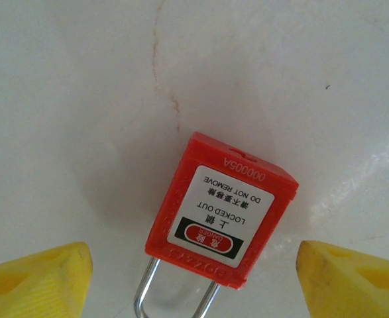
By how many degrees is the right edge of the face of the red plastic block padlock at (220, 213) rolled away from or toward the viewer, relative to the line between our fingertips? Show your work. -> Normal (right, down, forward): [-0.03, 0.24, -0.97]
Line between the fingertips: [1.00, -0.02, 0.00]
Result: 2 degrees toward
